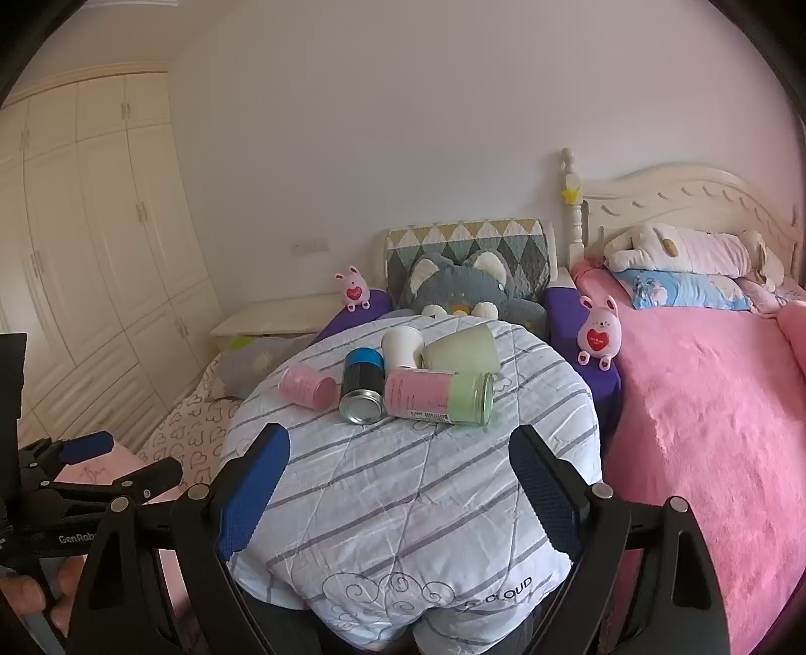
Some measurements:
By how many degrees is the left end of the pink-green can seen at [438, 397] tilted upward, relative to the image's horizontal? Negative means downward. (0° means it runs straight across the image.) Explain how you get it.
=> Ends: left [384, 391]; right [492, 403]
Result: 6
